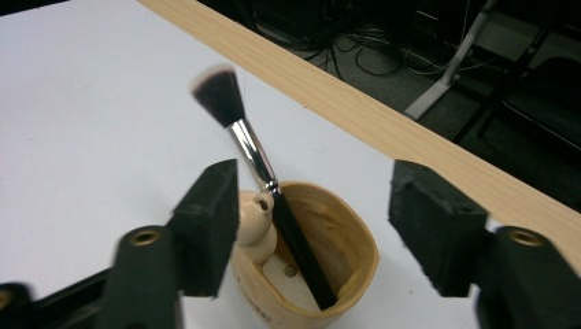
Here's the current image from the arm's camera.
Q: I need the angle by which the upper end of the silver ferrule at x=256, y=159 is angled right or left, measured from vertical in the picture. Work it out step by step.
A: Ends: upper x=236, y=121; lower x=275, y=197
Result: left by 27°
